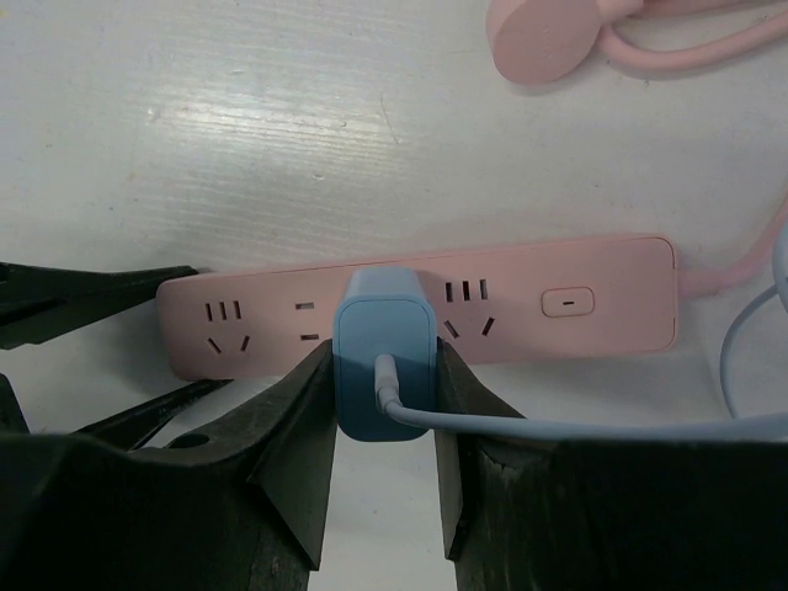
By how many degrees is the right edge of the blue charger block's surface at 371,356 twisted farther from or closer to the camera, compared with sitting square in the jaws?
0 deg.
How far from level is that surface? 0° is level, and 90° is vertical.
8 deg.
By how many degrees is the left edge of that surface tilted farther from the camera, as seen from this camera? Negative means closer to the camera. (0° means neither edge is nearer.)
5
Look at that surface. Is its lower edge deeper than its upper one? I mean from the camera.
Yes.
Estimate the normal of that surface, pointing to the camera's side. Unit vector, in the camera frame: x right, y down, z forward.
[-0.04, 0.13, -0.99]
